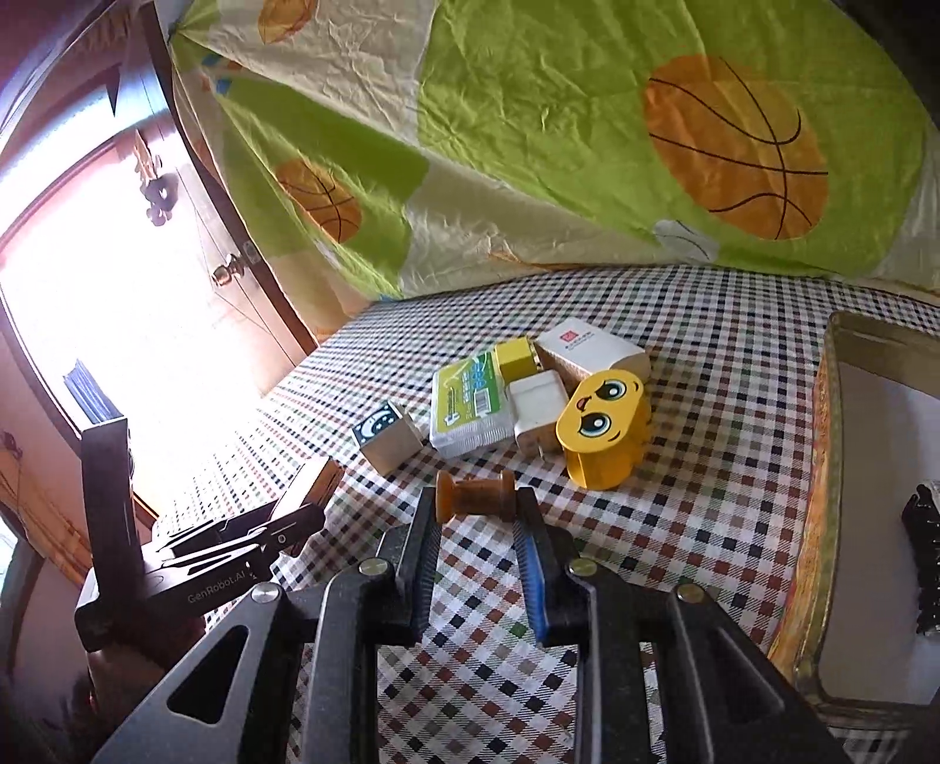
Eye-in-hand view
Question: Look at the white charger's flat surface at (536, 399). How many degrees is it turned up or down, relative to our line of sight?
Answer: 46° up

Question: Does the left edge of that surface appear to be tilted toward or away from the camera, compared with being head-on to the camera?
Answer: away

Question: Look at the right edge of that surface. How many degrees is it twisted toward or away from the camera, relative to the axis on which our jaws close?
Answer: 20° toward

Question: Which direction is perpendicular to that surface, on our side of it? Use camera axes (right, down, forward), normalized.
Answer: (-0.34, -0.74, -0.59)

